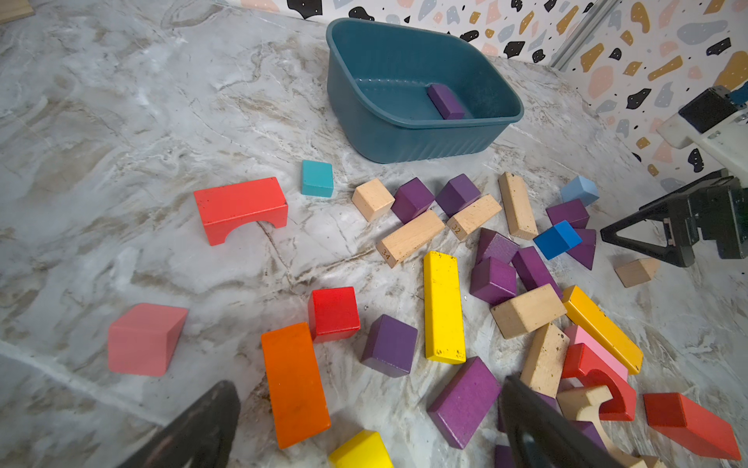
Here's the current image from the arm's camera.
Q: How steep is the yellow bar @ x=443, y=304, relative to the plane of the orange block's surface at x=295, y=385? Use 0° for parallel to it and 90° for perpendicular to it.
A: 4°.
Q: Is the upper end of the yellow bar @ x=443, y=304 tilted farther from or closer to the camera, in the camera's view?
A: Farther.
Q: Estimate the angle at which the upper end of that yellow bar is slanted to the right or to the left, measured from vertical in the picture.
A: Left by 4°.
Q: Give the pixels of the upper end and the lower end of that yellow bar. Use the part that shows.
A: x=439, y=250 and x=447, y=363
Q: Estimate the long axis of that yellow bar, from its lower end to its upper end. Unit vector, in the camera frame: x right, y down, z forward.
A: [0.05, -0.87, 0.50]
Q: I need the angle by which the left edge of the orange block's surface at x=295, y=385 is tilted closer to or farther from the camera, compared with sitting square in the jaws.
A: Closer by 16°.
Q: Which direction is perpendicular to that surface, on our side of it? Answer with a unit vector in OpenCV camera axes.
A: [0.28, -0.52, -0.81]
